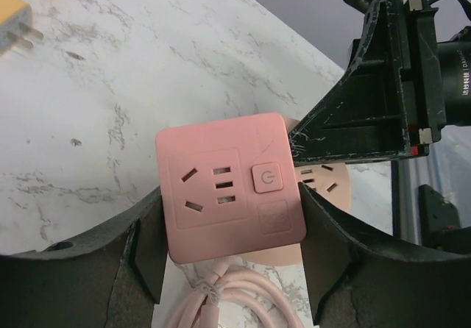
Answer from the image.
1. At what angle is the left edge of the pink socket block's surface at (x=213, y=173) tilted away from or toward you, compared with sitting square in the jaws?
toward me by 2°
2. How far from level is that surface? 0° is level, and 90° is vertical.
33°
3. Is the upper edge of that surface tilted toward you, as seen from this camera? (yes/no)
no
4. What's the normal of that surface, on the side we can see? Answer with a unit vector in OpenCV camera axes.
[0.01, -0.17, -0.98]
